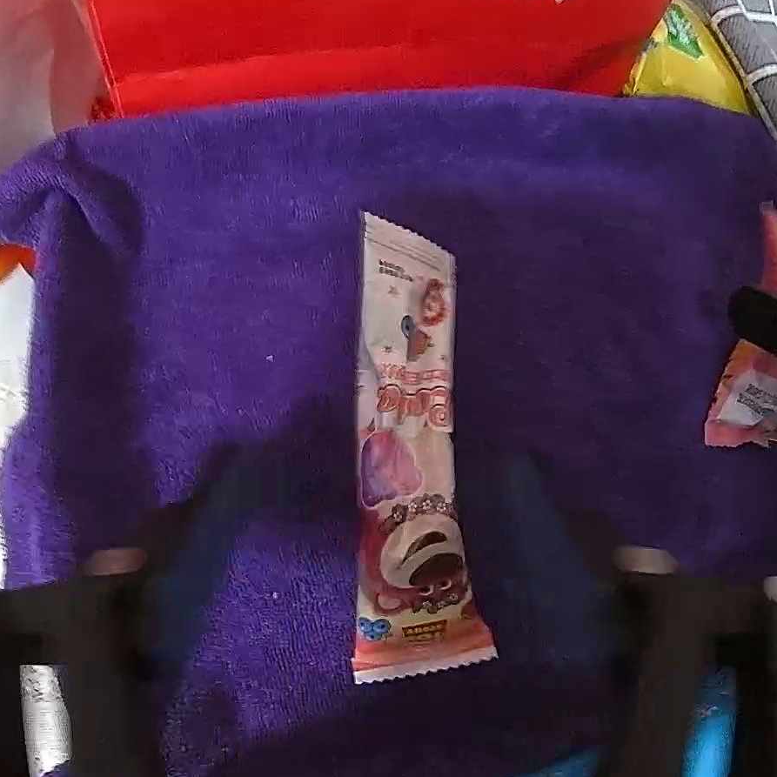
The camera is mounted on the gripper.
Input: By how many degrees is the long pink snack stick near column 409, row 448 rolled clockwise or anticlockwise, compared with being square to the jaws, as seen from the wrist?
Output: Anticlockwise by 2 degrees
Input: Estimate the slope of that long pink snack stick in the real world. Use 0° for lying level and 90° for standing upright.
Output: 7 degrees
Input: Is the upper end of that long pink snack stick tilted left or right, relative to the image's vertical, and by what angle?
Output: Left by 2 degrees
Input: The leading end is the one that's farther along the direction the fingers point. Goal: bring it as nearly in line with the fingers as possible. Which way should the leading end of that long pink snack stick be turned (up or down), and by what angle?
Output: Turn it down by 56 degrees
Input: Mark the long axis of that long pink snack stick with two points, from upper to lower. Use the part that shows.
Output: column 398, row 212 and column 417, row 681
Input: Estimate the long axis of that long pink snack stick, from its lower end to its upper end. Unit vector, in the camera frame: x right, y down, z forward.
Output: (-0.03, -0.98, 0.20)
